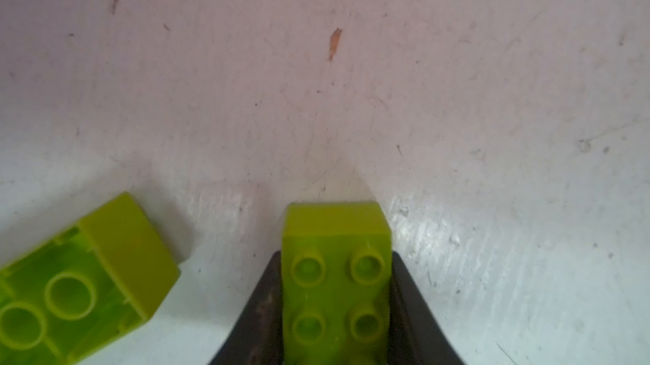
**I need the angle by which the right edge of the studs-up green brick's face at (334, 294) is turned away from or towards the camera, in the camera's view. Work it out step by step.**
Normal (right, down, forward): (0.03, 0.25, -0.97)
Result: 4° away.

